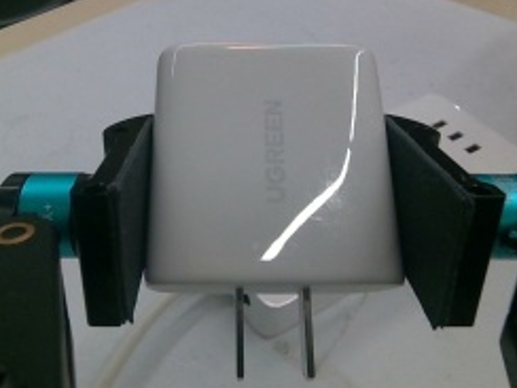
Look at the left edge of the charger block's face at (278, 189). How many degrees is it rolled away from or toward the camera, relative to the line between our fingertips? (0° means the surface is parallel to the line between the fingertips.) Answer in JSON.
{"direction": "none", "degrees": 0}
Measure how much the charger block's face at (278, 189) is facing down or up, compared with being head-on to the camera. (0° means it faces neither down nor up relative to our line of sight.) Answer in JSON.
{"direction": "up", "degrees": 15}
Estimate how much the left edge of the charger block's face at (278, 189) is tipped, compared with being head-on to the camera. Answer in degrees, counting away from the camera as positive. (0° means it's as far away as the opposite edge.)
-7
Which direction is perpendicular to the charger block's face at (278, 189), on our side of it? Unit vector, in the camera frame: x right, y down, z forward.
[0.07, -0.25, -0.97]
